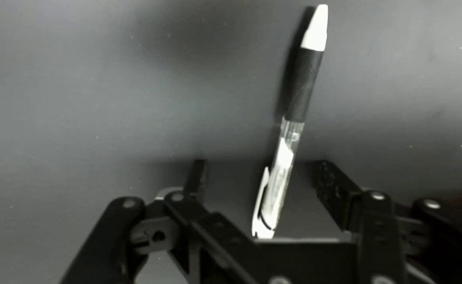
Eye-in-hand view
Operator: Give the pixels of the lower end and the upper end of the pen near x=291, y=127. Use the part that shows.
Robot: x=260, y=238 and x=325, y=4
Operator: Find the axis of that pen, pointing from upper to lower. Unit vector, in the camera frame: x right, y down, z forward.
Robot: (-0.19, 0.93, 0.32)
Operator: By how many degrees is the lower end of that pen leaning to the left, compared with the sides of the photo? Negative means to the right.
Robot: 16
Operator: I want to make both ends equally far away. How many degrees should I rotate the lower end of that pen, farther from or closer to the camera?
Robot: Turn it 15° closer to the camera
